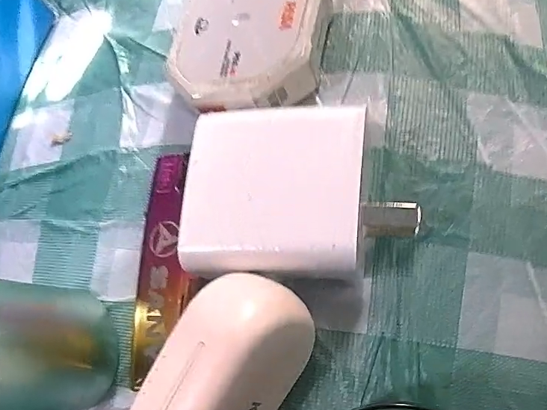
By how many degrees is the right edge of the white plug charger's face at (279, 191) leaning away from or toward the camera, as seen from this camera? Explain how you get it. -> Normal (right, down, forward): [-0.27, -0.29, -0.92]
Result: 16 deg toward the camera.
